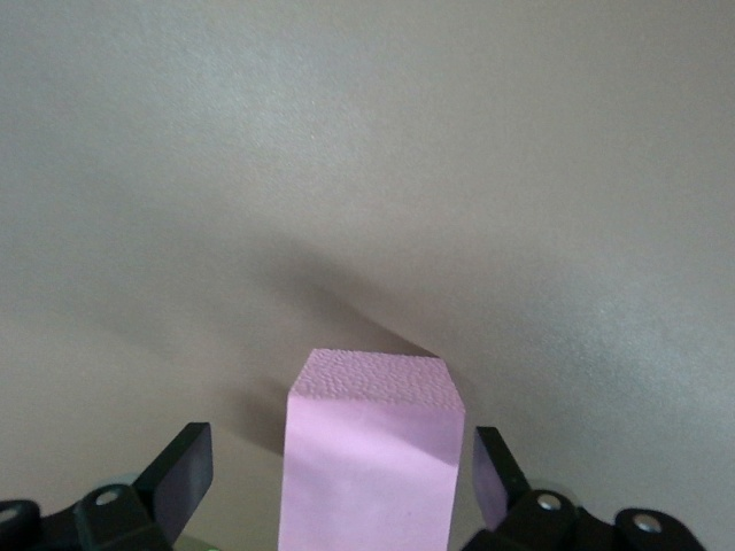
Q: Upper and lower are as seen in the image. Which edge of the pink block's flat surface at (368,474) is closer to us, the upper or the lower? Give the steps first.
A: Normal (right, down, forward): [-0.02, 0.13, -0.99]
Result: Upper.
